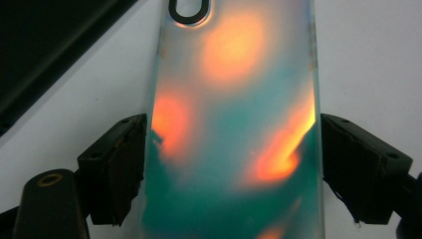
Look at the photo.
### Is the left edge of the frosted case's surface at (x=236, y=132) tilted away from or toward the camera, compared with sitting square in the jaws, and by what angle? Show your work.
Normal (right, down, forward): [-0.02, -0.18, -0.98]
Line between the fingertips: [1.00, 0.01, 0.00]
Result: away by 1°

